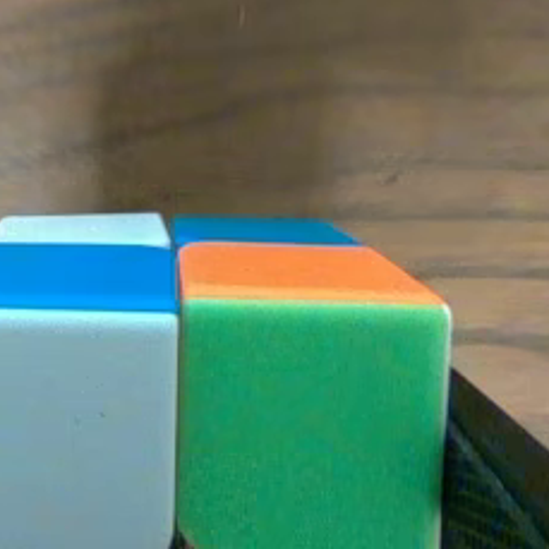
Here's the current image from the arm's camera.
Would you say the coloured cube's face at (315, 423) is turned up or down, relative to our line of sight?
Down.
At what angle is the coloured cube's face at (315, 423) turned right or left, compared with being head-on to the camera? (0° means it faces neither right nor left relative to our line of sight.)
14° right.
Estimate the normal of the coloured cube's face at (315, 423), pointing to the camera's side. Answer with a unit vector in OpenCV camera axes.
(0.19, 0.19, -0.96)
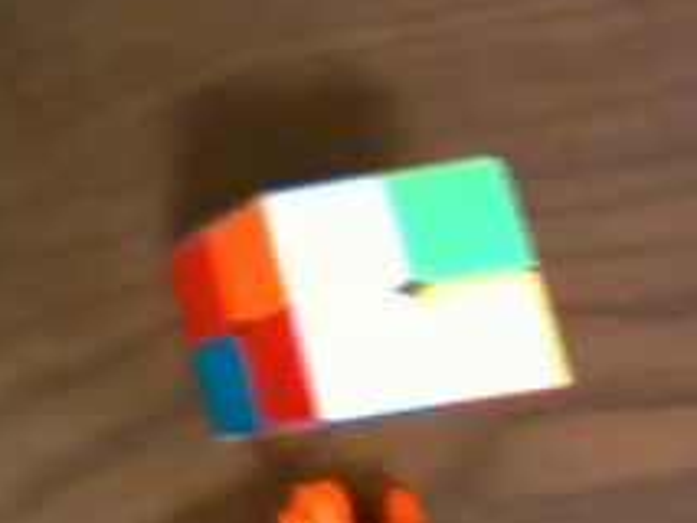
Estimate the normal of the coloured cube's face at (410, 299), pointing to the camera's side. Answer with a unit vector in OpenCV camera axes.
(0.47, -0.23, -0.85)
